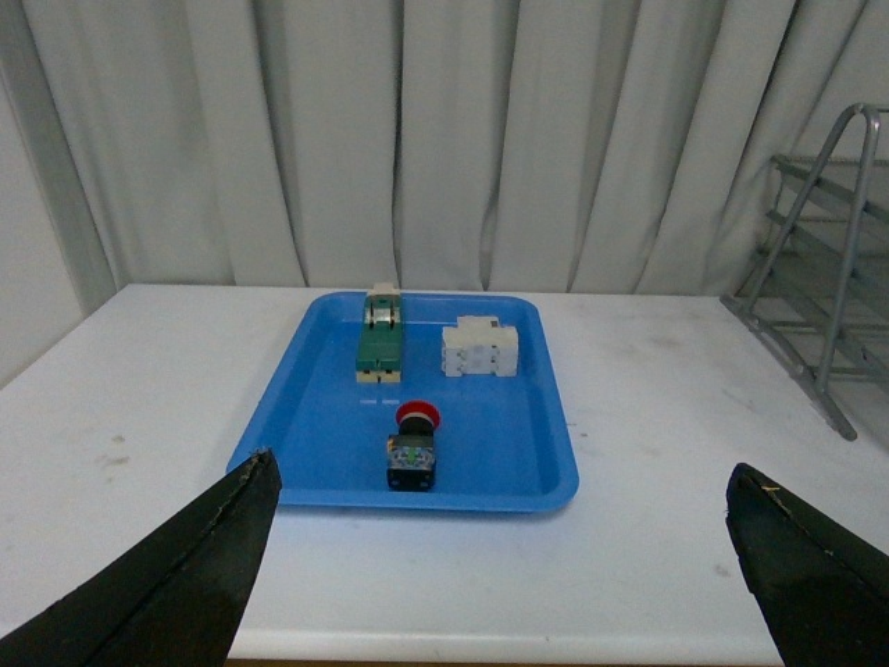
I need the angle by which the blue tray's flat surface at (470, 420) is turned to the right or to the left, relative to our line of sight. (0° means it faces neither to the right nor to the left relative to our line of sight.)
3 deg to the right
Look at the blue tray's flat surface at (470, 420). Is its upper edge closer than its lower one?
no
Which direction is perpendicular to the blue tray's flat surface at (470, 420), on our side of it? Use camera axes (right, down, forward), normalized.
x=0.01, y=-0.87, z=-0.50
